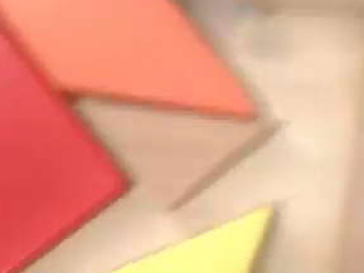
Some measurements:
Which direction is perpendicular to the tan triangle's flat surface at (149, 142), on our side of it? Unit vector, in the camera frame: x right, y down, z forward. (-0.22, -0.08, -0.97)
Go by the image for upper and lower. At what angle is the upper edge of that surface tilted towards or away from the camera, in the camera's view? 4 degrees away
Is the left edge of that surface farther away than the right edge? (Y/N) Y
